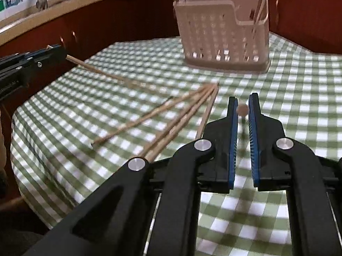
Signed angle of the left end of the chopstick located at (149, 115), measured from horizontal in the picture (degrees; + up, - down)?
-27
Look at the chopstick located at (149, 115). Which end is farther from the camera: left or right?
right
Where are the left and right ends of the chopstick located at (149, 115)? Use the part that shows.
(90, 144) and (208, 83)
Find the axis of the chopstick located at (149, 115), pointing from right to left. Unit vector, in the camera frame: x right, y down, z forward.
(-0.84, 0.50, -0.21)
